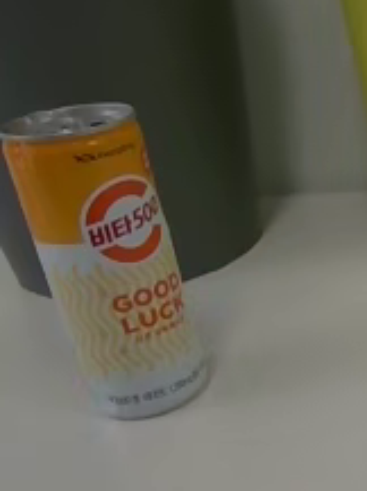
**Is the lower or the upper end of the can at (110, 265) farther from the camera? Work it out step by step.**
Ends: lower (153, 415); upper (66, 106)
Axis, upper to lower (right, down, forward): (0.19, 0.92, 0.35)
Result: lower

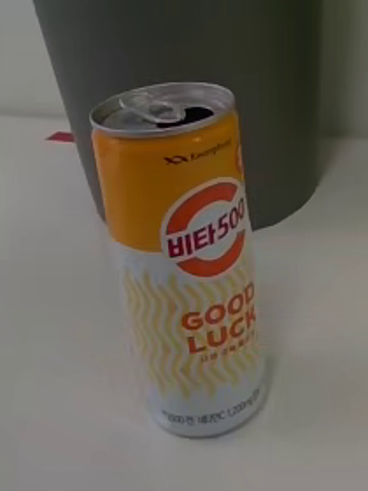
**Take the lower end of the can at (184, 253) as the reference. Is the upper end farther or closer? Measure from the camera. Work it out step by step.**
Ends: upper (161, 84); lower (209, 436)
Axis, lower to upper (right, down, forward): (-0.12, -0.86, -0.50)
Result: closer

